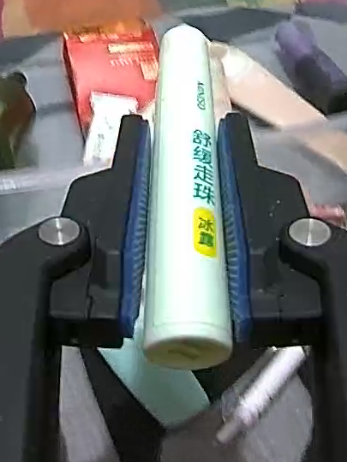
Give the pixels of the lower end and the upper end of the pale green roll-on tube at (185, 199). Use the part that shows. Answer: (186, 370) and (184, 25)
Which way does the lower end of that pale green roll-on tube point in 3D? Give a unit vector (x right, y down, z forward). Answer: [-0.01, 0.80, -0.60]
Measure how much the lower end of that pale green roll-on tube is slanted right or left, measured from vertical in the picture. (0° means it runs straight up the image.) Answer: 0°
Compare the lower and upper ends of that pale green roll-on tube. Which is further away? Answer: upper
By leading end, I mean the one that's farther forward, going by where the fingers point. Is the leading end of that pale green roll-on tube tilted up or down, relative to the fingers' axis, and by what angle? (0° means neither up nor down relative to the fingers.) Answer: up by 12°
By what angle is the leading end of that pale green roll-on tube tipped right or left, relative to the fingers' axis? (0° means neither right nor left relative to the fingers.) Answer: 0°
